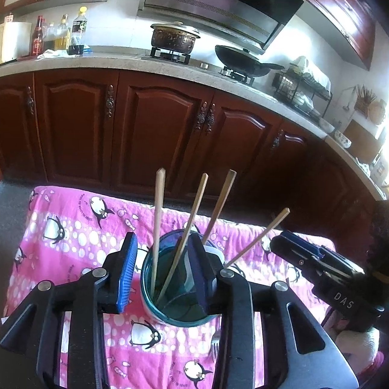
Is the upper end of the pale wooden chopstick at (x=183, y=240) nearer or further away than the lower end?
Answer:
Nearer
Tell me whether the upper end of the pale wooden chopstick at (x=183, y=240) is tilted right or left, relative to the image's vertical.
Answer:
Right
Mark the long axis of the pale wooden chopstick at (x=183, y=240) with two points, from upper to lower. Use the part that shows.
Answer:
(x=206, y=173) and (x=157, y=304)
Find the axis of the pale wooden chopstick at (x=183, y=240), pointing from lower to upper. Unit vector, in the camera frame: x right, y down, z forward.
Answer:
[0.32, -0.94, -0.09]
